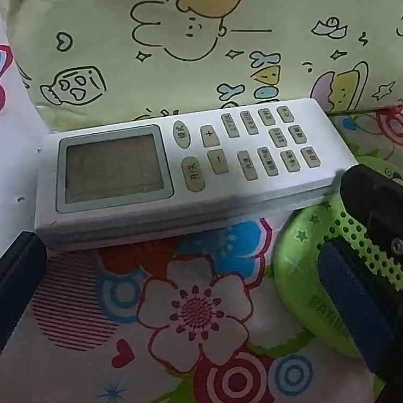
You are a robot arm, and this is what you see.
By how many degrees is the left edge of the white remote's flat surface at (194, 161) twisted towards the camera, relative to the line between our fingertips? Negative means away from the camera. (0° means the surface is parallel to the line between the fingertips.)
1
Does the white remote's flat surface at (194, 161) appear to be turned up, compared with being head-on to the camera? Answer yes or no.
Yes.
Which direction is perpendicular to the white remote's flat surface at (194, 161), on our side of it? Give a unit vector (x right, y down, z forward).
x=0.08, y=-0.51, z=-0.86
